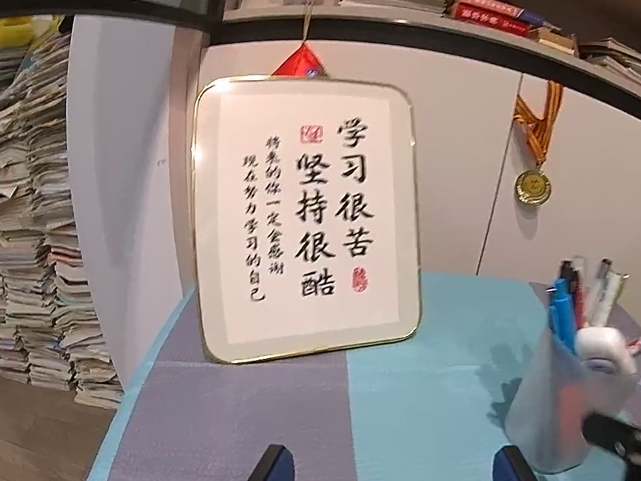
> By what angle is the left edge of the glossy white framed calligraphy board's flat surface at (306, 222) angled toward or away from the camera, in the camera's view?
10° toward
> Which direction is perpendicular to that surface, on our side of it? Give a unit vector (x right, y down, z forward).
x=0.22, y=-0.08, z=-0.97
